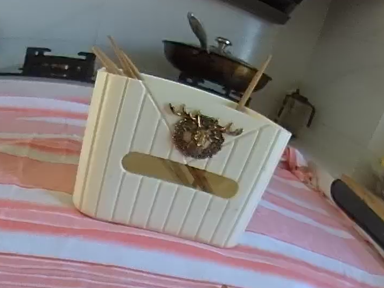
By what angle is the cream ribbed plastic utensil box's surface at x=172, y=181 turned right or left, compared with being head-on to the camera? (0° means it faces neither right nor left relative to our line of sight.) 6 degrees right.
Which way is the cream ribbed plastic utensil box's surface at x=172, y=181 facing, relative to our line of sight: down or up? Down.
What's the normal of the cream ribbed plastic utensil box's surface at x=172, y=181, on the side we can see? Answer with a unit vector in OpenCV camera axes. (0.15, 0.28, -0.95)
